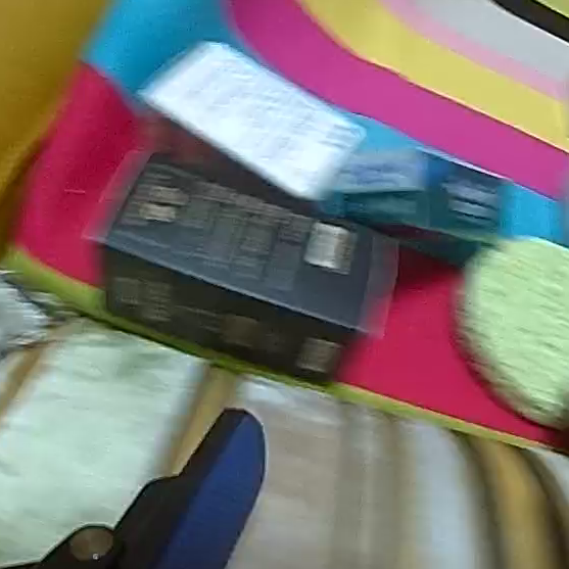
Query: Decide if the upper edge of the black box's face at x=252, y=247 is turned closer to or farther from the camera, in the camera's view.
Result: Farther.
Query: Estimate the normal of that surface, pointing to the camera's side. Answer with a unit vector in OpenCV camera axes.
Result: [0.21, -0.51, -0.84]
